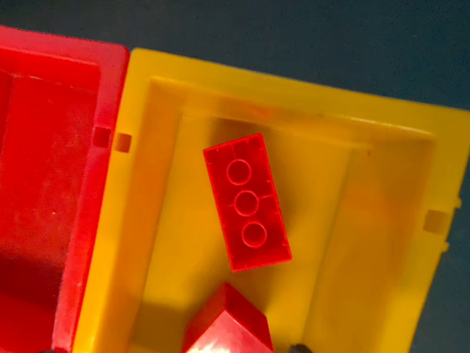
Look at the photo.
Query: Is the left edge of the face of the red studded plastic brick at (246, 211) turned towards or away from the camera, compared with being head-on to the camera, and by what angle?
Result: towards by 6 degrees
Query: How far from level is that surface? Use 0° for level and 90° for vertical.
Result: 8 degrees
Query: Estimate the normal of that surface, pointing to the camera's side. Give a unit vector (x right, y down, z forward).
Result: (0.07, -0.08, -0.99)
